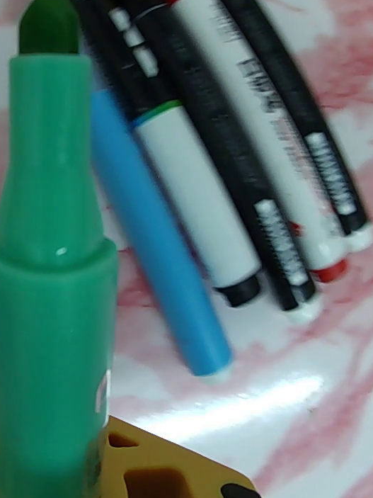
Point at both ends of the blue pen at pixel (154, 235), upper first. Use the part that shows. (86, 96) and (215, 375)
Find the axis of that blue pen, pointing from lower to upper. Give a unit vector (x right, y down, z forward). x=-0.41, y=-0.89, z=-0.18
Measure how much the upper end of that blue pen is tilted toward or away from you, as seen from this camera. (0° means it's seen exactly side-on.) 8° toward
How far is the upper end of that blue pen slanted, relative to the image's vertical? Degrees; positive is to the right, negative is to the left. -25
